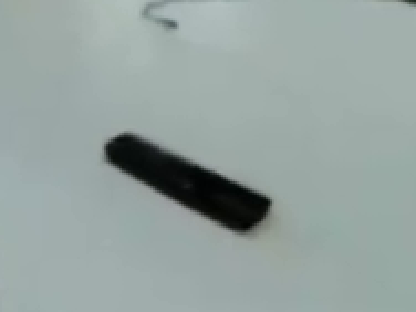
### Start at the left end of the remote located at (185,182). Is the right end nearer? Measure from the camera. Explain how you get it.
Ends: right (265,220); left (107,140)
Axis, left to right (right, down, forward): [0.80, 0.36, -0.47]
Result: Yep.

